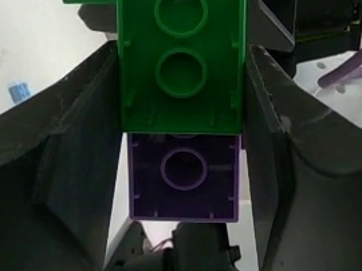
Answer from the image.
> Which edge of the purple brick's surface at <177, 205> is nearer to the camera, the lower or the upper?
Upper.
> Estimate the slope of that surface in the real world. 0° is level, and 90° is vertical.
86 degrees.
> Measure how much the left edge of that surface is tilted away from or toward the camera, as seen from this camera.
Away by 6 degrees.
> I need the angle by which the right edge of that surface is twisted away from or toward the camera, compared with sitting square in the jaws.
Toward by 1 degree.
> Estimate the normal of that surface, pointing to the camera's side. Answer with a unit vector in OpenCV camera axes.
(-0.08, 0.35, -0.93)
